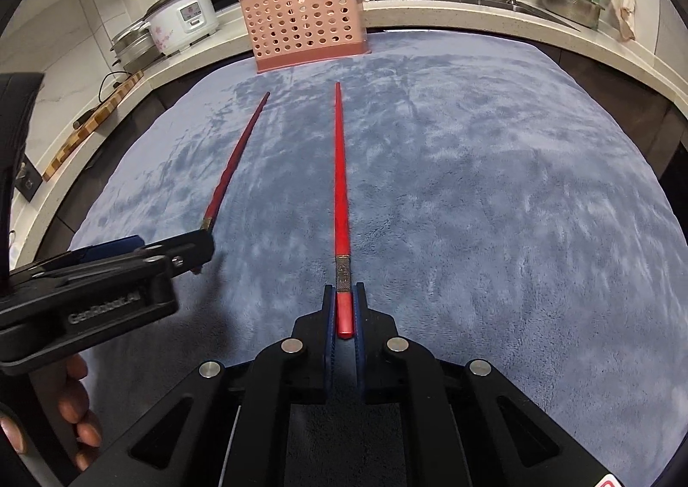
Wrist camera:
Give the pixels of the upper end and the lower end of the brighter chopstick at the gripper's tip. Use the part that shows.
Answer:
(x=338, y=82) and (x=345, y=339)
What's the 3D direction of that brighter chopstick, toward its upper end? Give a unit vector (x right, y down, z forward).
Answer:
[-0.03, -0.83, 0.55]
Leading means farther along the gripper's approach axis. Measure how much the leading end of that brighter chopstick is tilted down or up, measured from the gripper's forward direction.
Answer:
38 deg up
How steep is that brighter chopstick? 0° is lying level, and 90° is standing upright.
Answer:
1 deg
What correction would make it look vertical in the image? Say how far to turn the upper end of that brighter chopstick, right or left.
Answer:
turn it 2 deg right
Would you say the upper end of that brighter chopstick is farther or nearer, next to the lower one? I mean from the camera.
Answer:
farther
